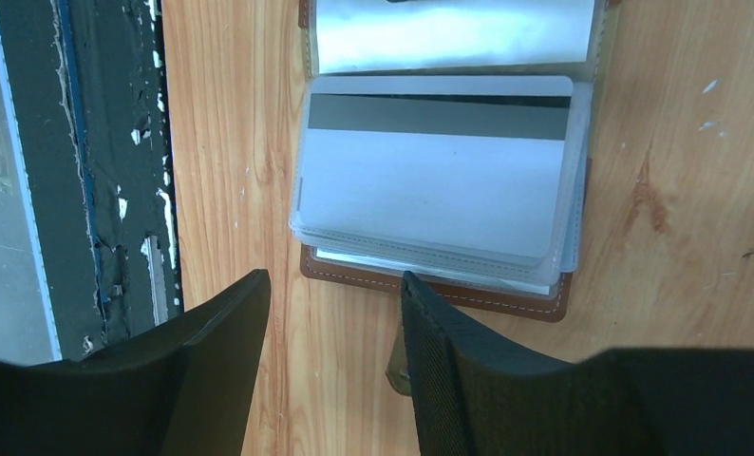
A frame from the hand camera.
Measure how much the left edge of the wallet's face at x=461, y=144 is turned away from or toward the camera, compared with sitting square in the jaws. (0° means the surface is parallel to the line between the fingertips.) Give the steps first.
Normal (right, down, forward): (-0.32, 0.24, -0.91)
Line between the fingertips: (1.00, 0.00, 0.07)
Result: 23° away from the camera

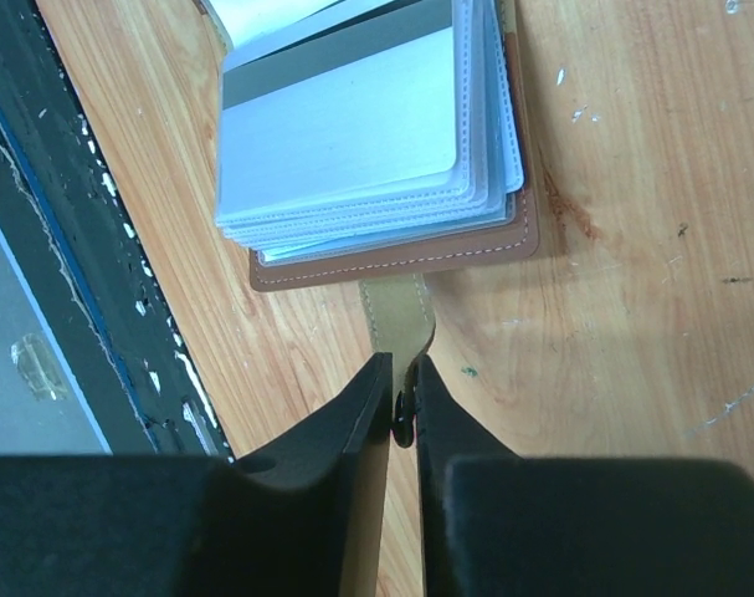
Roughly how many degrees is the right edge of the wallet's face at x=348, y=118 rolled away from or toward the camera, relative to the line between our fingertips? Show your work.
Normal (right, down, forward): (-0.57, -0.10, -0.81)
Line between the fingertips: (1.00, 0.00, -0.09)
Result: 30° toward the camera

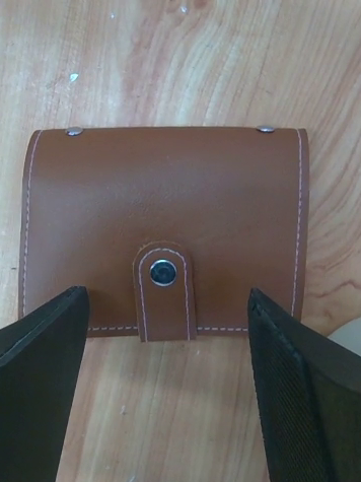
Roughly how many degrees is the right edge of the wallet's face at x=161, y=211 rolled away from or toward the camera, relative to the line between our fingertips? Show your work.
Normal (right, down, forward): (0.02, 0.04, -1.00)
Line between the fingertips: (1.00, 0.00, 0.00)
Result: 2° away from the camera

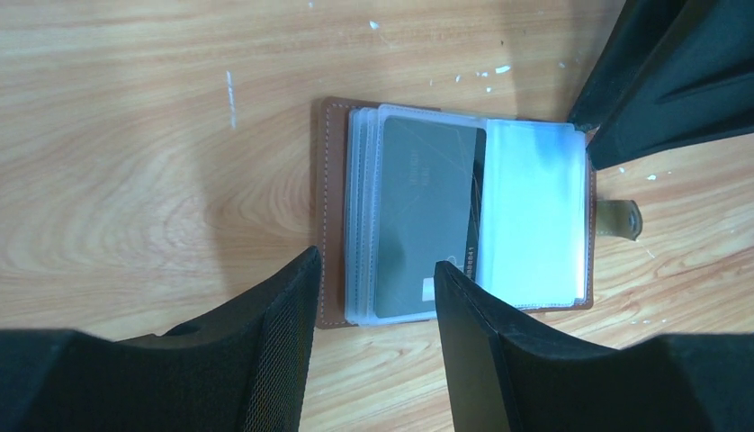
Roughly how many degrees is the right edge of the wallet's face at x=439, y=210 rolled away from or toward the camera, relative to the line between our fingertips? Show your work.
Normal (right, down, forward): (0.37, 0.10, -0.92)
Line between the fingertips: (1.00, 0.02, -0.01)
Result: 23° away from the camera

